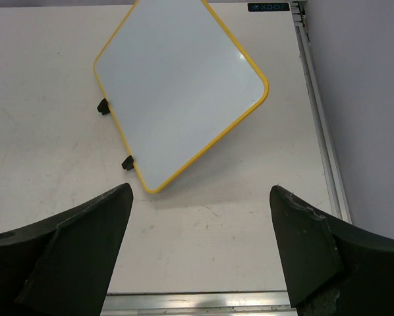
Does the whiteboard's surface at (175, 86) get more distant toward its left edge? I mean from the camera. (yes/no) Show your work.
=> Normal (right, down, forward): [-0.58, -0.07, -0.81]
Result: yes
